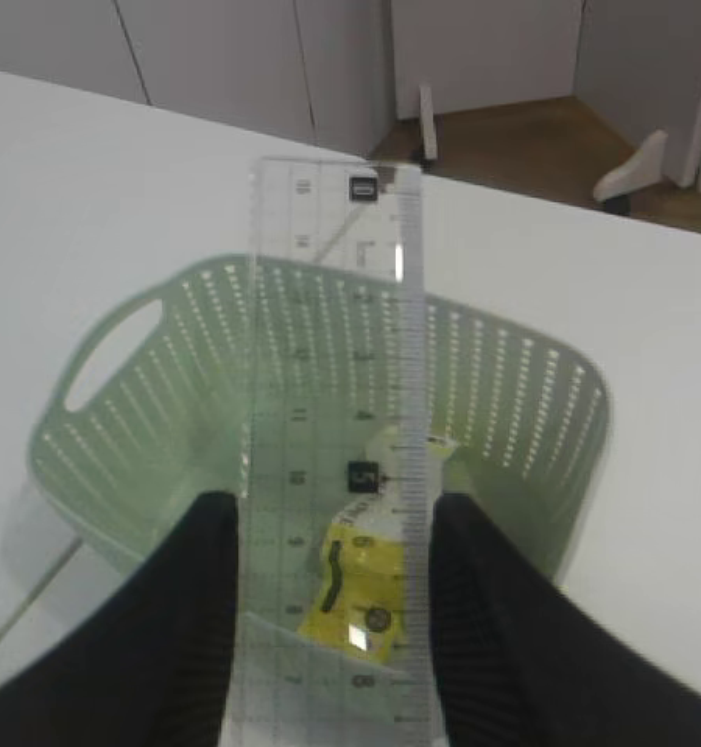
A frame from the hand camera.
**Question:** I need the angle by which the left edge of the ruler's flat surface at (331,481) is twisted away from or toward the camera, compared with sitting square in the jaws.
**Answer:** 3° toward the camera

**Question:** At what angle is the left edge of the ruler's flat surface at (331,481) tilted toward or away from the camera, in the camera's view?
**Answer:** 4° toward the camera

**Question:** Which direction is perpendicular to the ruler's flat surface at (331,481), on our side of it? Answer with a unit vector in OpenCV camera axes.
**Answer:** [0.10, -0.18, -0.98]

